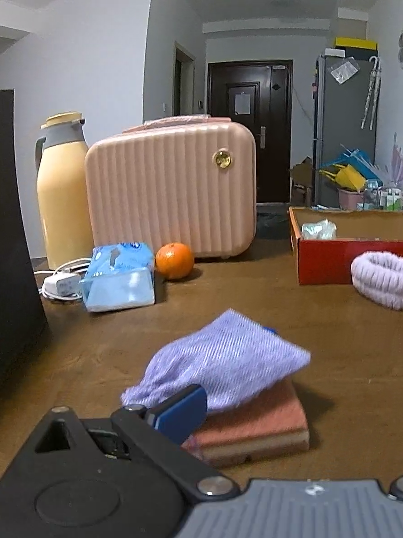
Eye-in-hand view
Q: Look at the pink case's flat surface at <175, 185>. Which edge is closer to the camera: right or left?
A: right
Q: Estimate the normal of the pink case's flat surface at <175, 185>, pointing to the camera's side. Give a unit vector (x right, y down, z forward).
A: [-0.16, 0.36, -0.92]
